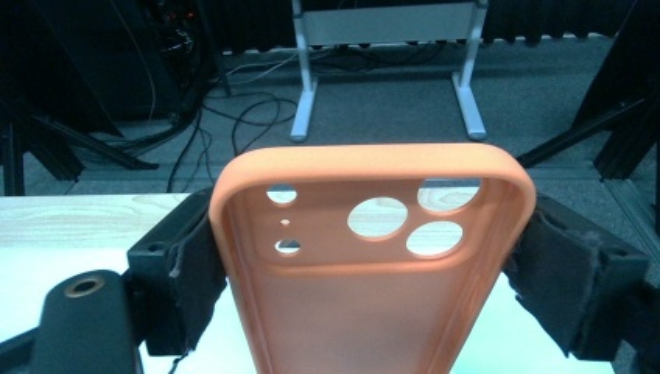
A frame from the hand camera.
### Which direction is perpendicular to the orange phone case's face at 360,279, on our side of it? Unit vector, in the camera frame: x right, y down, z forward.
[0.03, 0.53, -0.84]

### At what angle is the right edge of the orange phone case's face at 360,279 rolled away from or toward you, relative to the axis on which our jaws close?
1 deg away from me

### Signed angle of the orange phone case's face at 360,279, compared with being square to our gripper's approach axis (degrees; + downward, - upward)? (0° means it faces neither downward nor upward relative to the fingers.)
14

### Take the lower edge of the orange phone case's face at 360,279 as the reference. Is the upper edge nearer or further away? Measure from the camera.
nearer

